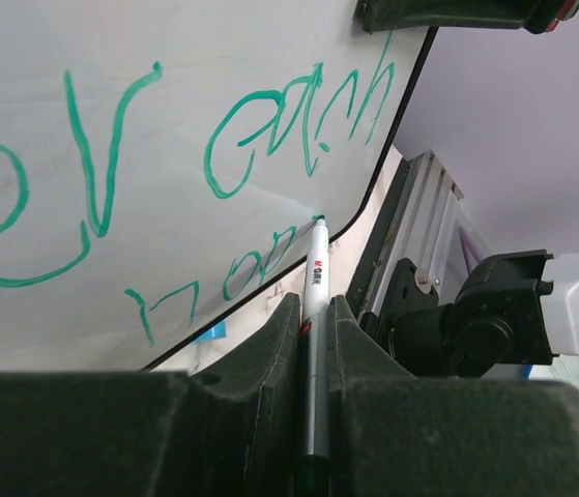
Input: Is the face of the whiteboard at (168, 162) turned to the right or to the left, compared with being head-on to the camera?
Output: right
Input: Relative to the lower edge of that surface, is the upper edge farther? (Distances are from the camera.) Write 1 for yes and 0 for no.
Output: 0
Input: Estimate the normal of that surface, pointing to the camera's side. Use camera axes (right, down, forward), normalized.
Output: x=0.66, y=0.64, z=-0.40
